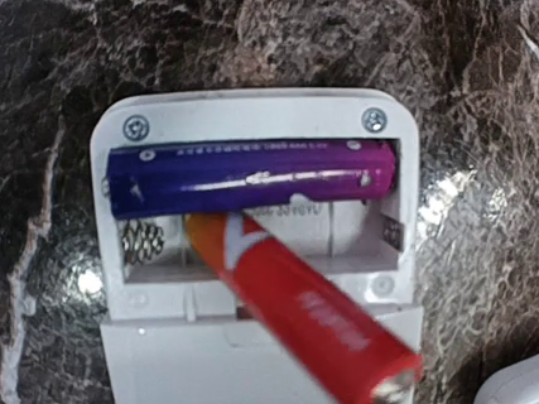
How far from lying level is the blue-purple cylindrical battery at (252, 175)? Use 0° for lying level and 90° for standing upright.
3°
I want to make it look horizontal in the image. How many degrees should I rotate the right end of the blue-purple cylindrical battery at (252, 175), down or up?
turn it down by 4°
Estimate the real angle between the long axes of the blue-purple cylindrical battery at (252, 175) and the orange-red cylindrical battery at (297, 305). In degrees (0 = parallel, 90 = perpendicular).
67°
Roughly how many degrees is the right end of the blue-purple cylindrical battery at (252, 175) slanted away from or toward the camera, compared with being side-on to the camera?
away by 5°
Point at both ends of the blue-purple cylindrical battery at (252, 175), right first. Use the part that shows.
(396, 169) and (107, 188)
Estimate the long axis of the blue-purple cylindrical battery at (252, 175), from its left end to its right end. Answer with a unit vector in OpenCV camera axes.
[0.99, -0.07, 0.12]
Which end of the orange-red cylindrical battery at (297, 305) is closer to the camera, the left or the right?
right
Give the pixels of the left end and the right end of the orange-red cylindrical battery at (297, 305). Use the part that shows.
(196, 207) and (399, 402)
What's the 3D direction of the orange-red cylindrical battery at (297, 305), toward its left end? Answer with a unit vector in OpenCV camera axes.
[-0.51, -0.36, 0.78]
